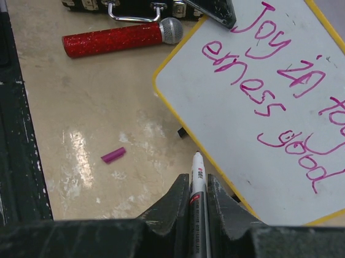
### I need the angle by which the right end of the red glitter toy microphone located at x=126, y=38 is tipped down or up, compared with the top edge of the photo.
up by 10 degrees

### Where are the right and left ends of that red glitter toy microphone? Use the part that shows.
x=182, y=29 and x=64, y=49

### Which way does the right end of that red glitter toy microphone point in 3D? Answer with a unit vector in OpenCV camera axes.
(0.97, -0.24, 0.09)

